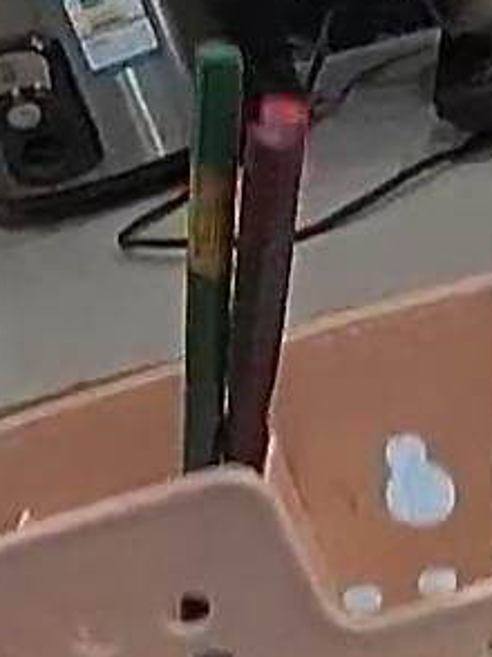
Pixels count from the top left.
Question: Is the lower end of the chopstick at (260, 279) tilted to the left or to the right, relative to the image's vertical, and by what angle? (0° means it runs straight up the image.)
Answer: left by 6 deg

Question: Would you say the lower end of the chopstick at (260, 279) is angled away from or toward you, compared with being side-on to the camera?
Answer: away

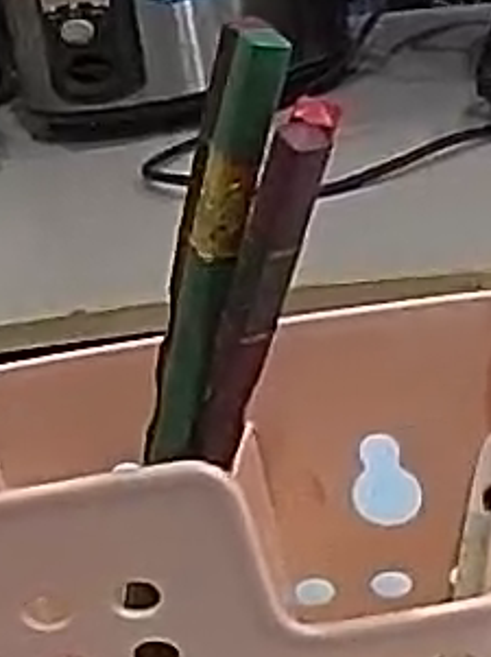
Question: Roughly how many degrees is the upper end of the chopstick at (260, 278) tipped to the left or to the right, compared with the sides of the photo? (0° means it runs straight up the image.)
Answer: right by 17 deg

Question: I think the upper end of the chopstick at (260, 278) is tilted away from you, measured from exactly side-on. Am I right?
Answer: no

